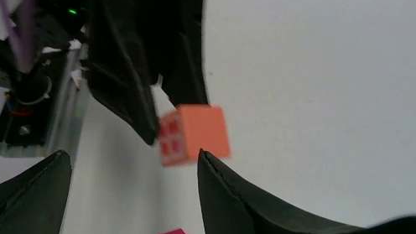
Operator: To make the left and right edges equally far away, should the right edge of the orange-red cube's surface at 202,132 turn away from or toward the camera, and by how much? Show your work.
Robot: Normal (right, down, forward): x=0.60, y=-0.27, z=-0.76
Result: turn it 37 degrees toward the camera
